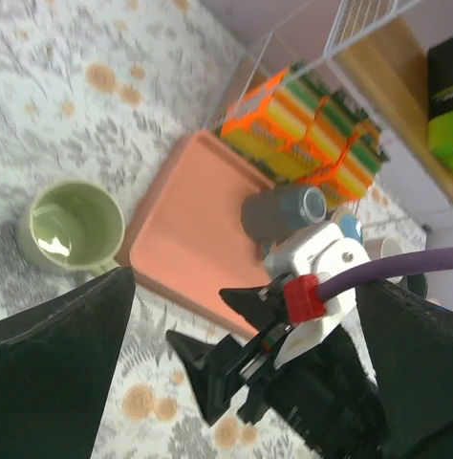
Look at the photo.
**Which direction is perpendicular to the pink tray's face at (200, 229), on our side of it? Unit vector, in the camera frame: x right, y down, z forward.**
(0.60, -0.14, -0.79)

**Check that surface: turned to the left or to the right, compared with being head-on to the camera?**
To the right

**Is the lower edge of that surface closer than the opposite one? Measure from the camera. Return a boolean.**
True

